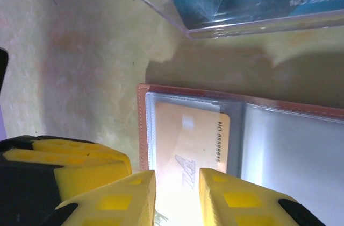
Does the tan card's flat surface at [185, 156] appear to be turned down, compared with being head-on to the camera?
Yes

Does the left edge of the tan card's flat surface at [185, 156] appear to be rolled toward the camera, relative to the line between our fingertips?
No

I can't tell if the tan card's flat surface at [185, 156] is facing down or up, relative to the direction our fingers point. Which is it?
Up

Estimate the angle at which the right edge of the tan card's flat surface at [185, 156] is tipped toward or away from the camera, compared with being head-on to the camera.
Toward by 39 deg

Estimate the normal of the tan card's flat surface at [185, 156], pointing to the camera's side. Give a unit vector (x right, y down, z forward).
x=-0.62, y=0.25, z=-0.74

